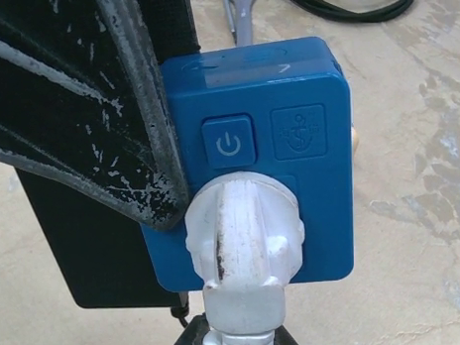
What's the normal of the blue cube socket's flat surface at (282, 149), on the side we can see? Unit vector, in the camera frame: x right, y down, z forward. x=-0.03, y=0.34, z=-0.94
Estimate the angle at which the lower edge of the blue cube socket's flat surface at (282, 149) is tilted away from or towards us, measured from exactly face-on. Away from us by 17 degrees
